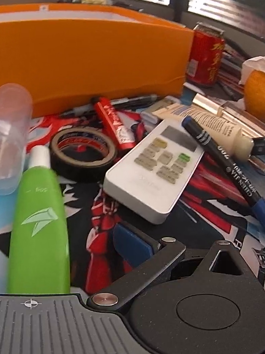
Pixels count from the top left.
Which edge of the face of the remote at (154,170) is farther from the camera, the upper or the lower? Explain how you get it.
Normal (right, down, forward): (0.27, -0.72, -0.64)
Result: upper

